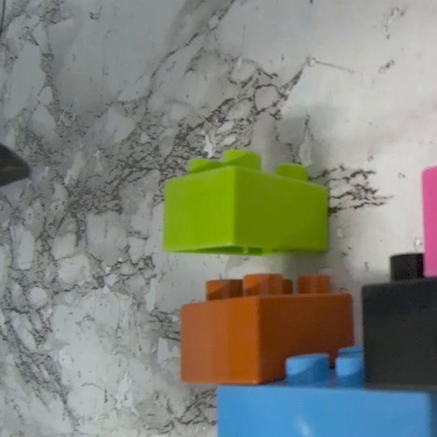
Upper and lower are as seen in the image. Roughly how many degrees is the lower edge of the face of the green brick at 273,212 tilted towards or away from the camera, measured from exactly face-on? 6 deg towards the camera
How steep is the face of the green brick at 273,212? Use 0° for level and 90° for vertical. 87 deg
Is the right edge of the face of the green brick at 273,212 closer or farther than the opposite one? Farther
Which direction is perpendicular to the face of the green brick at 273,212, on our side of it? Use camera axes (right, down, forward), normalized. [0.48, -0.07, -0.87]
